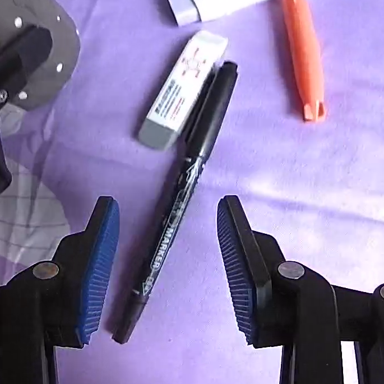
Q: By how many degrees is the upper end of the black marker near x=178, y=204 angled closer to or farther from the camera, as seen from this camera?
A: closer by 4 degrees
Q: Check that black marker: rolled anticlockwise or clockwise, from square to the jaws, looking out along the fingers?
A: clockwise
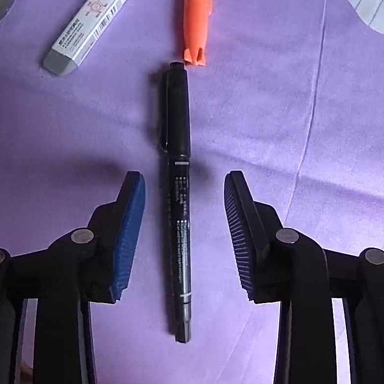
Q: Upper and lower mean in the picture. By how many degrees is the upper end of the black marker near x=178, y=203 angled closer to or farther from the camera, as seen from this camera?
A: closer by 7 degrees
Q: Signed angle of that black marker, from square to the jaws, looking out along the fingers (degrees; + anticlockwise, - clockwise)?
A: 2
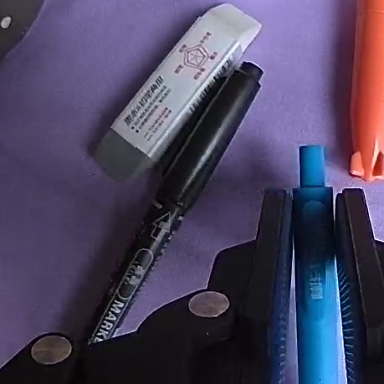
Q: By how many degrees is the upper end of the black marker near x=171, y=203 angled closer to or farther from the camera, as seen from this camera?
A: closer by 4 degrees
